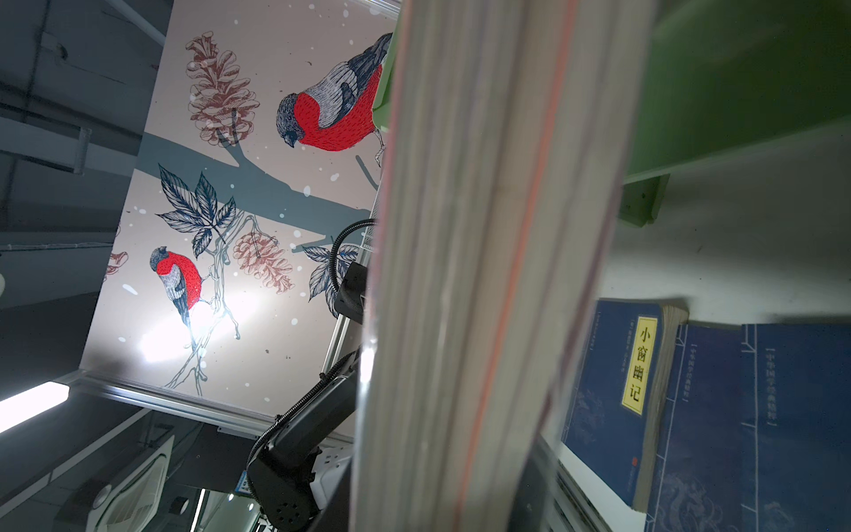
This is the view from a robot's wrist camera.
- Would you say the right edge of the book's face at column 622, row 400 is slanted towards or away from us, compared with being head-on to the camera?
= towards
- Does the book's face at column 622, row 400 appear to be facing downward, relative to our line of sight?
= no
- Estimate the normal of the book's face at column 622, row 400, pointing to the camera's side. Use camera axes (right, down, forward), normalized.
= [-0.96, -0.29, -0.05]
